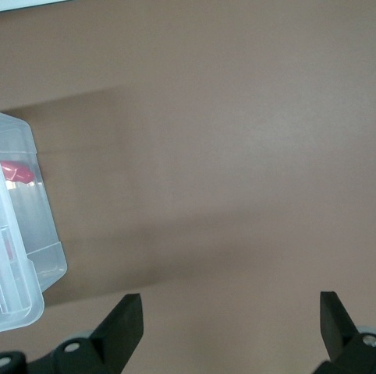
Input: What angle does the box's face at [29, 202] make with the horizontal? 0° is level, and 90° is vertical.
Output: 73 degrees
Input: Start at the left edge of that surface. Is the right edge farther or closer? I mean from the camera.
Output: farther
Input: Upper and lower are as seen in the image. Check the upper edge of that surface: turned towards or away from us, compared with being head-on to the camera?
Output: away
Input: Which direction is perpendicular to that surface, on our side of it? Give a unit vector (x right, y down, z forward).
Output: x=0.86, y=-0.15, z=-0.49
